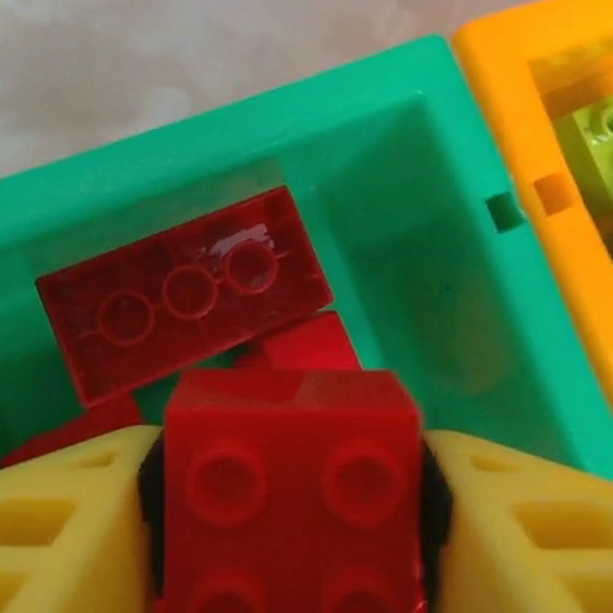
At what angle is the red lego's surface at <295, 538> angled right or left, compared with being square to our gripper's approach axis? 3° right
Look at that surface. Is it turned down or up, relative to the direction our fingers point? Up
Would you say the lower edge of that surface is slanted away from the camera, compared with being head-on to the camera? Yep
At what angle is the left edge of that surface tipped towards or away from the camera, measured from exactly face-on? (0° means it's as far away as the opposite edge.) 3° towards
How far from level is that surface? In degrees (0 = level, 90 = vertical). 13°
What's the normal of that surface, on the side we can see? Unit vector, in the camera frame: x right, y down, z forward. x=0.07, y=0.14, z=-0.99
